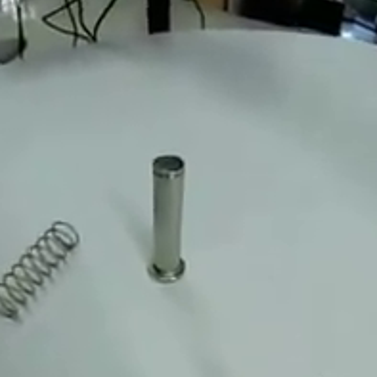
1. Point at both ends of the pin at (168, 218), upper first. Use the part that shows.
(169, 155) and (166, 282)
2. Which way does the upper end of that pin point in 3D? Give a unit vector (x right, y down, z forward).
(0.06, -0.81, -0.59)
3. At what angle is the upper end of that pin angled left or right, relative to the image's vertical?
Right by 1 deg.
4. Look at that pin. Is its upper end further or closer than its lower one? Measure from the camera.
Closer.
